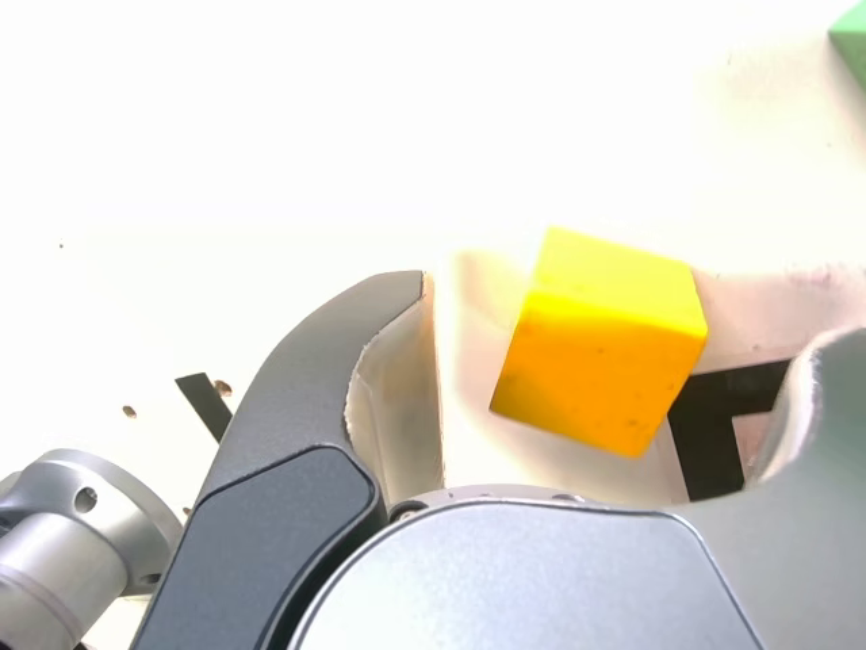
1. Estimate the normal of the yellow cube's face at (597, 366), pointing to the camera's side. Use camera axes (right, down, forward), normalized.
(-0.26, 0.43, -0.86)
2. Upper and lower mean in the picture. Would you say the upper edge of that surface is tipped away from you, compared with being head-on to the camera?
nope
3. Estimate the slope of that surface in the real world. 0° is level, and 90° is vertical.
3 degrees
